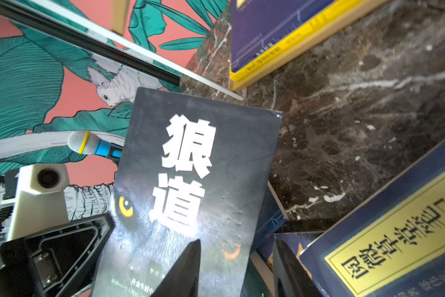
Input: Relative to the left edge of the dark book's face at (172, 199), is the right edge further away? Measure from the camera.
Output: nope
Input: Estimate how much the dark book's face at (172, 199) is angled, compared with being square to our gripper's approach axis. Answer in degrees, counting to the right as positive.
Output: -19
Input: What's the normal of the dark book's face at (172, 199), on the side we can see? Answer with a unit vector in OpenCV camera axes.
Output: (-0.35, -0.07, -0.93)
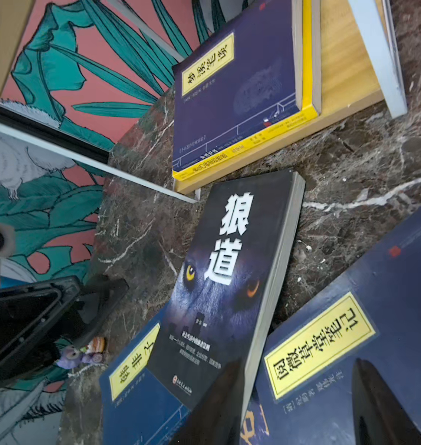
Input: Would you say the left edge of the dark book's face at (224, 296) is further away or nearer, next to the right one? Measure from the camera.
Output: further away
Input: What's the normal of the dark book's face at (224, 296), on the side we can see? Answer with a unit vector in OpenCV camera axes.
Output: (-0.79, -0.39, -0.48)
